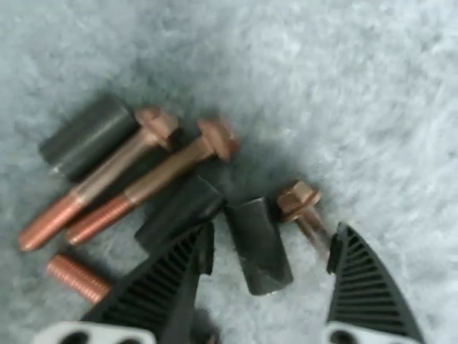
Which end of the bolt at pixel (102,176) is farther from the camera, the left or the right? The left end
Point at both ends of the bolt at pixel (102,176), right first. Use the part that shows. (171,114) and (20,249)
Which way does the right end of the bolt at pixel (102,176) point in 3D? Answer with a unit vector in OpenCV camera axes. [0.75, -0.65, -0.11]
